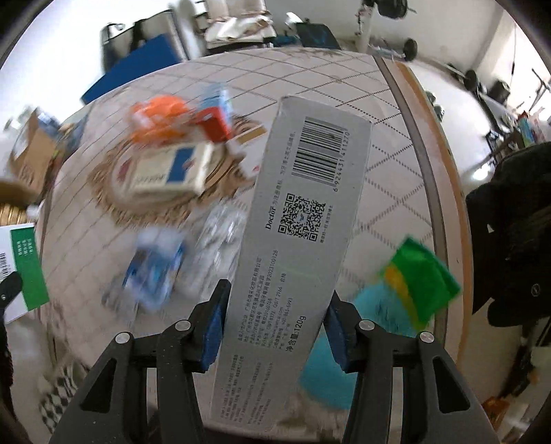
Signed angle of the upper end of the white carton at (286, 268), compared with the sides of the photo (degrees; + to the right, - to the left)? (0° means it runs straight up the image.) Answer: 15
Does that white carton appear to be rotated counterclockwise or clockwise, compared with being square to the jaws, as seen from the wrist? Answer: CW
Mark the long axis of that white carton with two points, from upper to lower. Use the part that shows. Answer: (326, 103) and (237, 428)
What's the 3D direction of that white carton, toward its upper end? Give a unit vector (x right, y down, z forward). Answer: [0.24, -0.97, -0.04]
